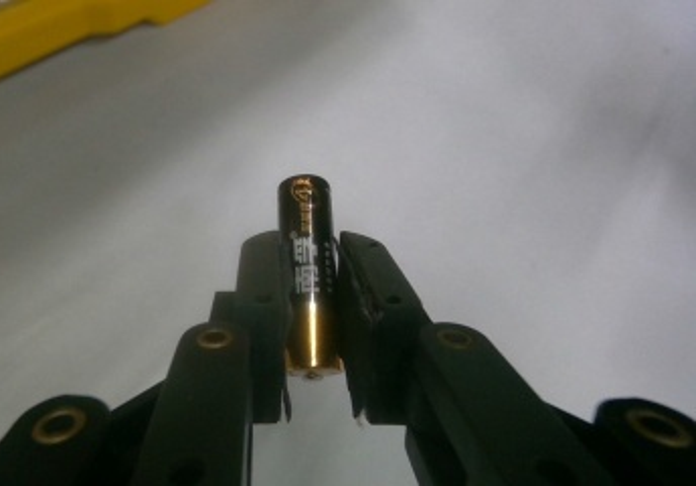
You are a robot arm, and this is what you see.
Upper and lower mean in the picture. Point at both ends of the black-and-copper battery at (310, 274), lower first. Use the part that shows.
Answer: (315, 377) and (305, 174)
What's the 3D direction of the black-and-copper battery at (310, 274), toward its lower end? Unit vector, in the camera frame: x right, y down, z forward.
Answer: (0.07, 0.97, -0.23)
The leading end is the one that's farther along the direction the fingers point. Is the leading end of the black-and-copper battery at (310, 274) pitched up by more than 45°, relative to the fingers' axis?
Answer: Yep.
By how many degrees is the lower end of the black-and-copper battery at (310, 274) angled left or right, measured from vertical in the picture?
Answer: Right by 3°.
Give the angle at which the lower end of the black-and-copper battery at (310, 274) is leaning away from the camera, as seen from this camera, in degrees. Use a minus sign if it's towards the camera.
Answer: -10
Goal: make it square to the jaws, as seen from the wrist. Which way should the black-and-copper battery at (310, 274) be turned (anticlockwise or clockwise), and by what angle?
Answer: Turn it clockwise by 2°.
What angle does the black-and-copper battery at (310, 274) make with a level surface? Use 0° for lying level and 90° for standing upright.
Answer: 9°.
